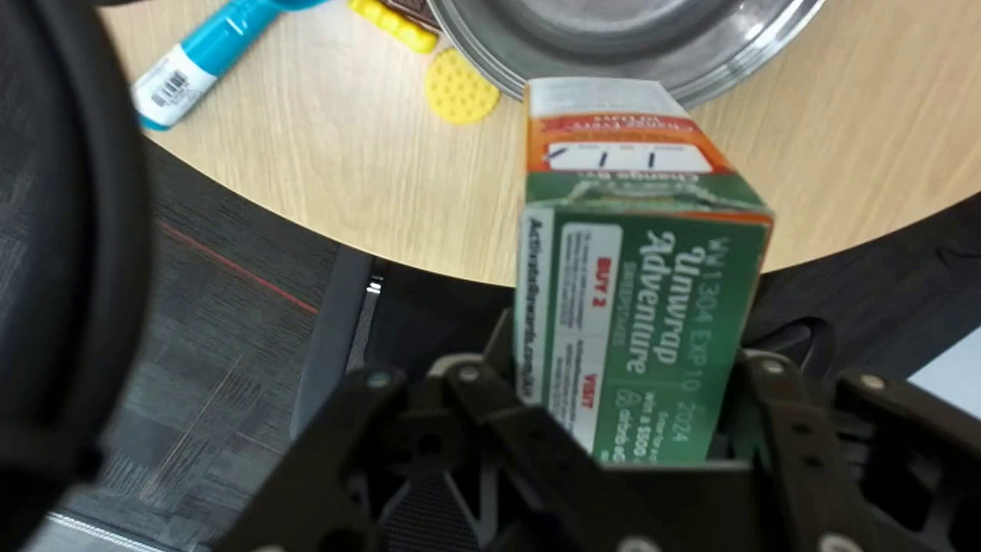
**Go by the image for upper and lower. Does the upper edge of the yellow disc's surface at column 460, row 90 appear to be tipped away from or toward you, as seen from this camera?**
Toward me

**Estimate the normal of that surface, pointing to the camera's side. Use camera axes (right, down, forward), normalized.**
x=0.04, y=0.49, z=-0.87

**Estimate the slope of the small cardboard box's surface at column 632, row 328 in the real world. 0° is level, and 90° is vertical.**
5 deg

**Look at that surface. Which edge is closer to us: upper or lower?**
The upper edge

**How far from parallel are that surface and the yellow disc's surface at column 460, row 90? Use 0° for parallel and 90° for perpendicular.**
4 deg

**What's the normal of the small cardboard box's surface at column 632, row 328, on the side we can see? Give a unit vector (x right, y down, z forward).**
x=-0.03, y=0.49, z=-0.87

